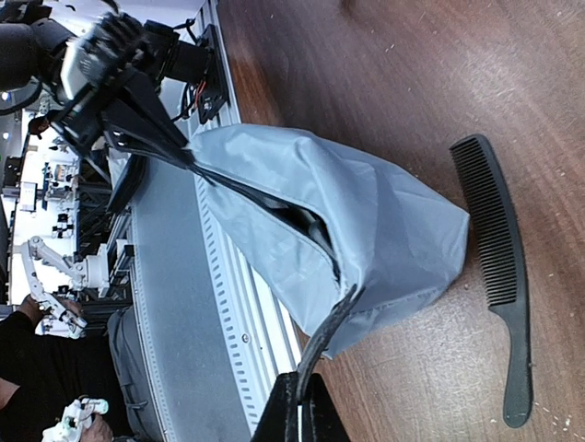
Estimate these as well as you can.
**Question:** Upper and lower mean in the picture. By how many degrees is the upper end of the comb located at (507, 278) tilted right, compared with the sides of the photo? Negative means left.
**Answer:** -11

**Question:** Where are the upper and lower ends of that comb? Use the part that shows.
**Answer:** (466, 137) and (522, 427)

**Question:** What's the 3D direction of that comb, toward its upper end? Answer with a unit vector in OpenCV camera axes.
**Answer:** (-0.15, -0.95, 0.26)

